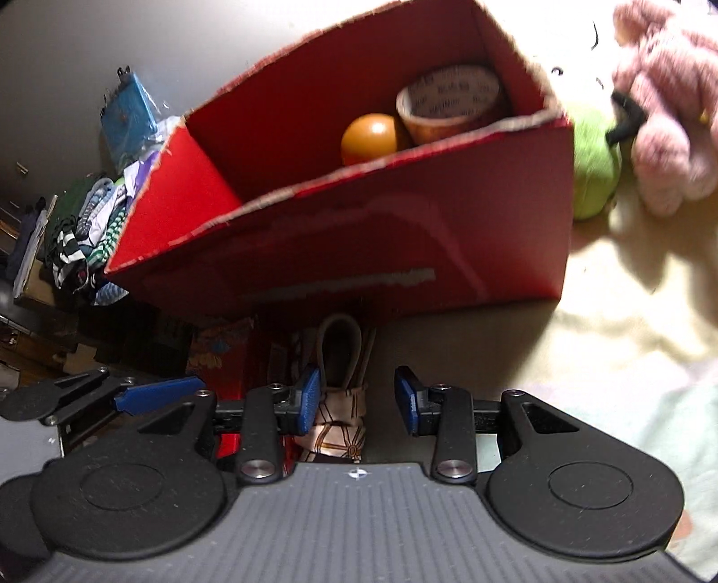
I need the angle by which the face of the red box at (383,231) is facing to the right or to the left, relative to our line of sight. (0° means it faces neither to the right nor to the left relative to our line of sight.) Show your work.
Normal (right, down, forward): (-0.07, 0.90, -0.44)
Result: 3 deg left
